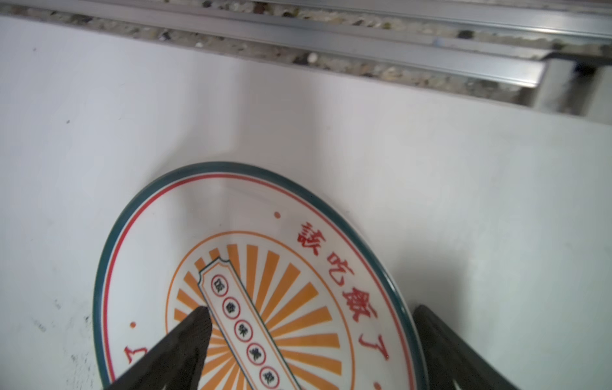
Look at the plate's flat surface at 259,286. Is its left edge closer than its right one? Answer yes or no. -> no
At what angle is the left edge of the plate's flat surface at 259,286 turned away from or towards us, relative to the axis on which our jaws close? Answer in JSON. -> {"direction": "away", "degrees": 18}
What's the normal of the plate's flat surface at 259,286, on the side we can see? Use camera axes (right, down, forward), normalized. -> x=-0.32, y=0.04, z=-0.94
